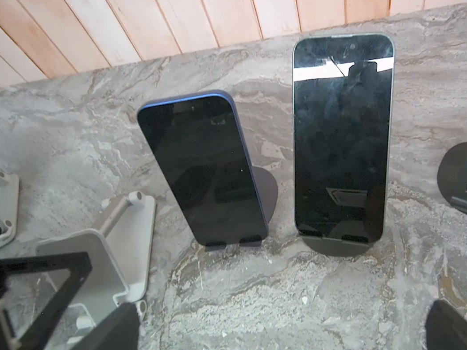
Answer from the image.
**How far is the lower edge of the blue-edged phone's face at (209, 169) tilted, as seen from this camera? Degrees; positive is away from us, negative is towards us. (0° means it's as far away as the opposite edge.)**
40

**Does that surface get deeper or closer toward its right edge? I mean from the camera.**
Closer

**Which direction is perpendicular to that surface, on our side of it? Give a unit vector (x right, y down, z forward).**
[-0.13, 0.65, -0.75]

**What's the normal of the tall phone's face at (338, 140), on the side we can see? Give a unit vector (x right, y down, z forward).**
[-0.39, 0.30, -0.87]

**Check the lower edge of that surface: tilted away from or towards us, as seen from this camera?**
Away

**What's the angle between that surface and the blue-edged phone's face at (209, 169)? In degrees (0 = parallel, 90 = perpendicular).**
26 degrees

